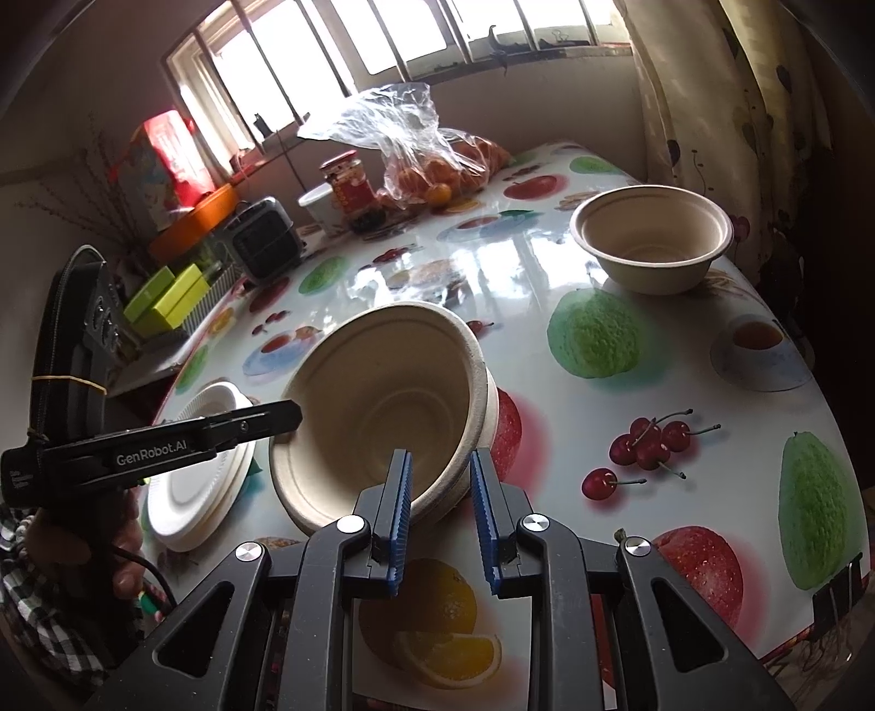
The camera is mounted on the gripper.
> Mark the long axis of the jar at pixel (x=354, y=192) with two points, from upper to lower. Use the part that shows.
(x=337, y=156) and (x=372, y=229)
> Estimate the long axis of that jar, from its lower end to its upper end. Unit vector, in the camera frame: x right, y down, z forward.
x=-0.30, y=-0.67, z=-0.68
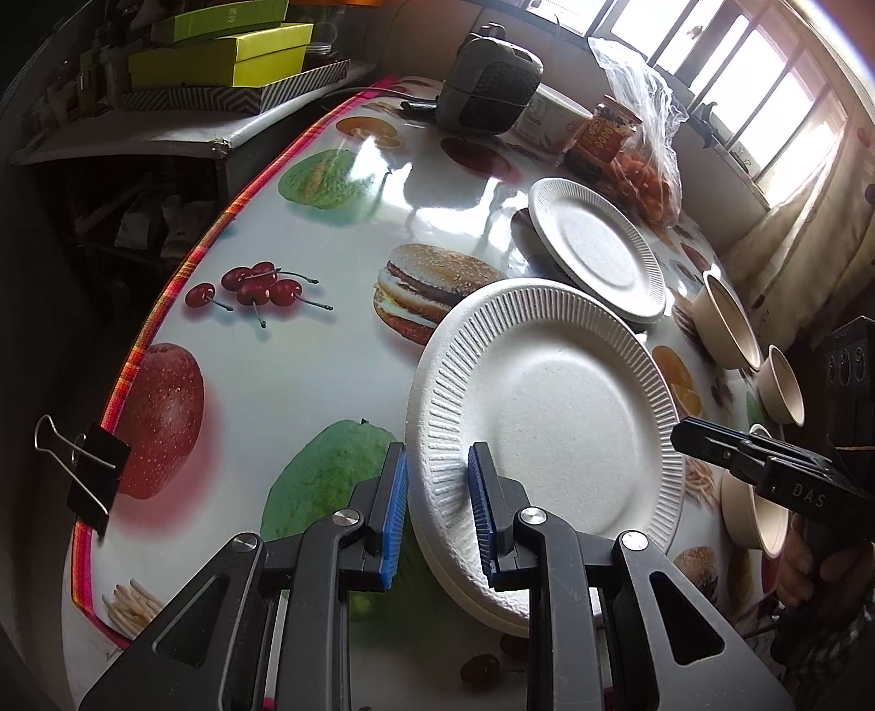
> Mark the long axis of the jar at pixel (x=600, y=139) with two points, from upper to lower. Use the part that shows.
(x=624, y=106) and (x=576, y=174)
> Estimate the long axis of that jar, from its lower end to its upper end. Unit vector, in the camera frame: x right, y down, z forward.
x=0.31, y=-0.48, z=-0.82
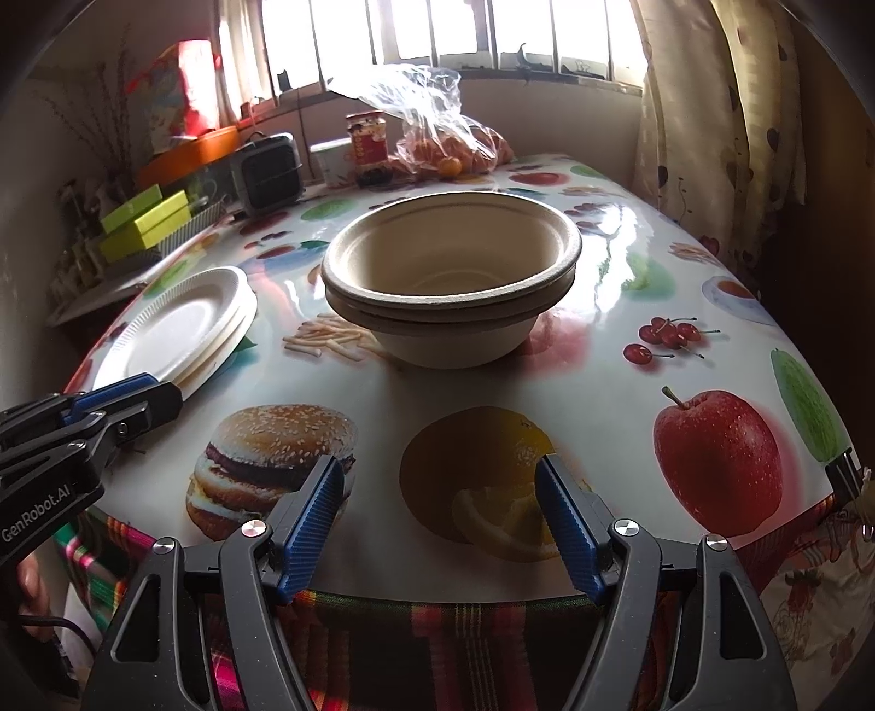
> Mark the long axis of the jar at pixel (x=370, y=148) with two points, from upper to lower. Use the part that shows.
(x=366, y=111) and (x=374, y=185)
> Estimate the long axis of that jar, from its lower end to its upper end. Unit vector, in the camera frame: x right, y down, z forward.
x=-0.05, y=-0.74, z=-0.67
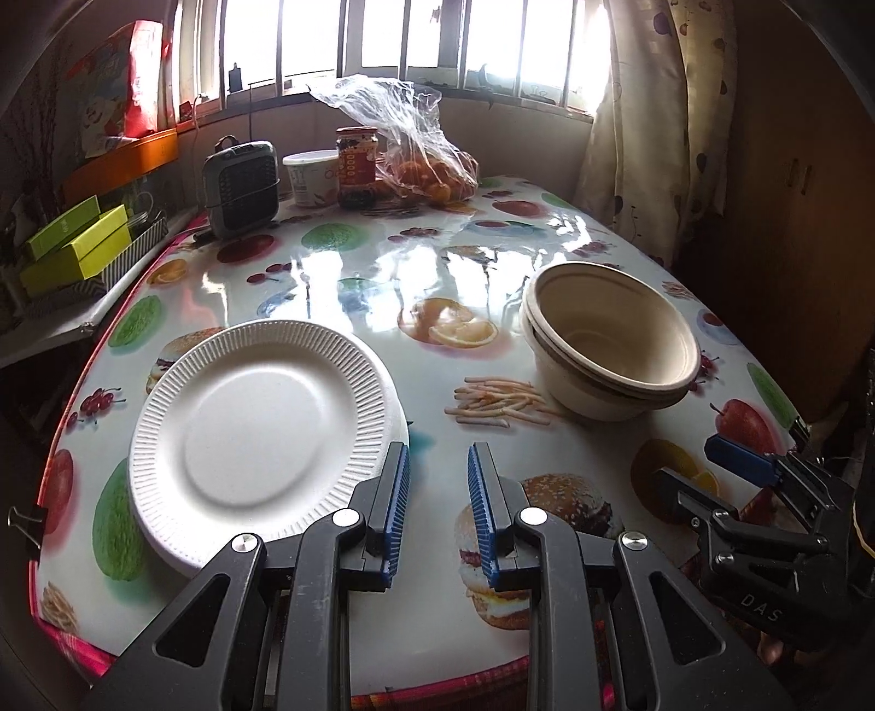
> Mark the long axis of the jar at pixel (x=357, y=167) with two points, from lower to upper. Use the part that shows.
(x=357, y=209) and (x=357, y=126)
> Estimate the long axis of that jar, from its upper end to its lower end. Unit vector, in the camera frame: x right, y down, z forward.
x=-0.08, y=0.74, z=0.67
